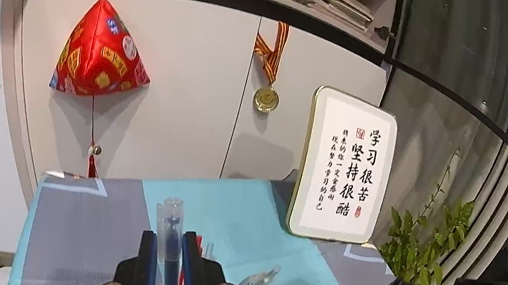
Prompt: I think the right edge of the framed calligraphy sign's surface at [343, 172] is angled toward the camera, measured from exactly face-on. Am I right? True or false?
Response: False.

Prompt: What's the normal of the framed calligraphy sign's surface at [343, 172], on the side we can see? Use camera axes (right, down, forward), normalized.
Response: x=0.24, y=0.04, z=-0.97

